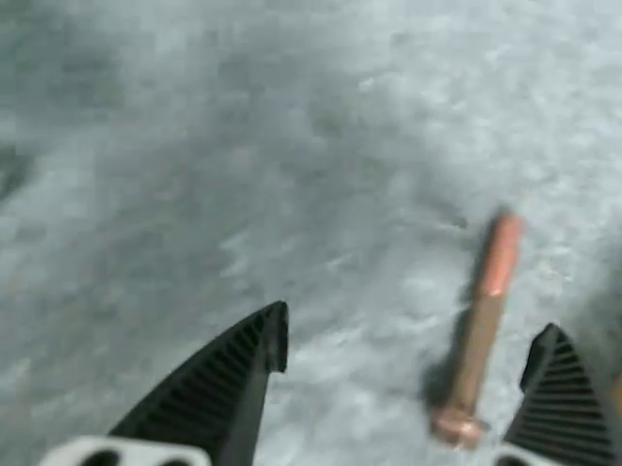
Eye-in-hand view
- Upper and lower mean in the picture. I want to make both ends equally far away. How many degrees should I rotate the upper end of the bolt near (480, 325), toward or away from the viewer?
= turn it 7 degrees toward the viewer
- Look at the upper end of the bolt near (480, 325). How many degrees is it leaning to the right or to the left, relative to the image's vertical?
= 15 degrees right
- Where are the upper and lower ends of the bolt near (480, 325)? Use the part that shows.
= (511, 212) and (449, 444)
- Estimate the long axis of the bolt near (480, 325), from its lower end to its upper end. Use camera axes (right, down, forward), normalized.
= [0.34, -0.92, 0.20]
